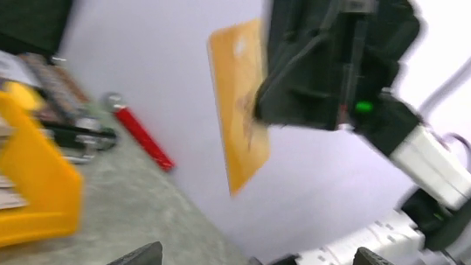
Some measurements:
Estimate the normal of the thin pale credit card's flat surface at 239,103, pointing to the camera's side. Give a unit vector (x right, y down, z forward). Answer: x=0.77, y=0.07, z=-0.63
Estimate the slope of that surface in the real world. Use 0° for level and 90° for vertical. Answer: 54°
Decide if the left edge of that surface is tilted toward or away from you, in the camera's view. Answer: toward me
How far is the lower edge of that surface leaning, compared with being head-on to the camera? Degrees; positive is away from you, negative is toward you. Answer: 2
